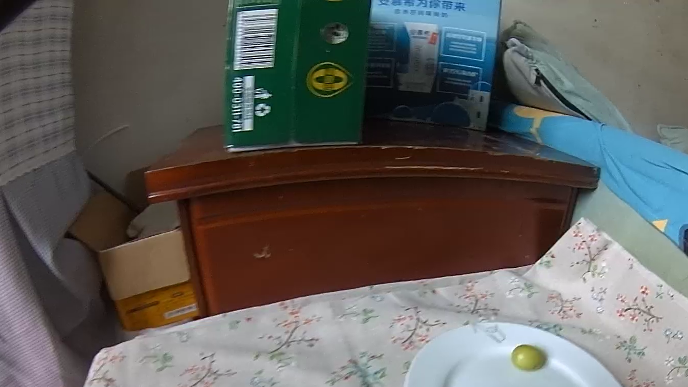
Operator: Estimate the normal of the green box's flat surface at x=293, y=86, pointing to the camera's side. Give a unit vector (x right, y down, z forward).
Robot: [0.15, 0.27, -0.95]
